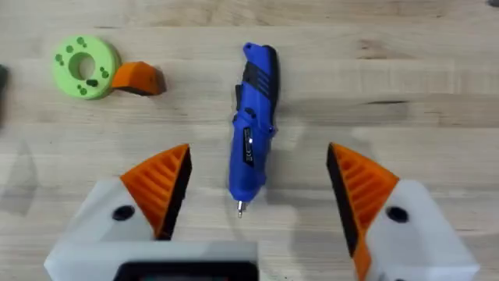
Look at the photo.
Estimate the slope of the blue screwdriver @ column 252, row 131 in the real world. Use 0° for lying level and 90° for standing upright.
3°
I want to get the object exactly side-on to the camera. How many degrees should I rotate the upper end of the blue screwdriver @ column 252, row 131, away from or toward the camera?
turn it toward the camera by 2°
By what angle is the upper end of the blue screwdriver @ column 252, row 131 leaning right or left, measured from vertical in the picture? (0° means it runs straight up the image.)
right by 9°
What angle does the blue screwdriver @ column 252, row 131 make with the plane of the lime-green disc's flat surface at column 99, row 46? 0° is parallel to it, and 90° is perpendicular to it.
3°
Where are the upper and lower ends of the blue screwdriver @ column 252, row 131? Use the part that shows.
column 266, row 45 and column 238, row 217
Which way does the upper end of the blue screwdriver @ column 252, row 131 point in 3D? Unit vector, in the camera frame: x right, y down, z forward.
[0.16, -0.99, 0.00]
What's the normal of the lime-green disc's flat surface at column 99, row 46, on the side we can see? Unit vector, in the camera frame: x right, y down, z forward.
[-0.06, 0.04, -1.00]
